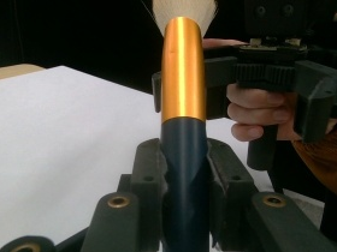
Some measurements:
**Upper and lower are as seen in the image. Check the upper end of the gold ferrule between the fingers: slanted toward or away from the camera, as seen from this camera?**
Away from the camera.

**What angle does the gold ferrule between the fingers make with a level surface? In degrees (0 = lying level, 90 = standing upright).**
42 degrees.

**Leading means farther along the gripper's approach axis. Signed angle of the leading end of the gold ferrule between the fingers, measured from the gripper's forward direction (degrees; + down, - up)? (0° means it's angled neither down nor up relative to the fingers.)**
-54

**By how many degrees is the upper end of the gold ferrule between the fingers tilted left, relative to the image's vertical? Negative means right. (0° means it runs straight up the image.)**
1

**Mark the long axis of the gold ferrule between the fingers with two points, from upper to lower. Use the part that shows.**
183,17 and 185,121

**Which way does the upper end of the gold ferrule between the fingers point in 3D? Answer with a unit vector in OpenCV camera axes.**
[0.00, -0.93, 0.38]

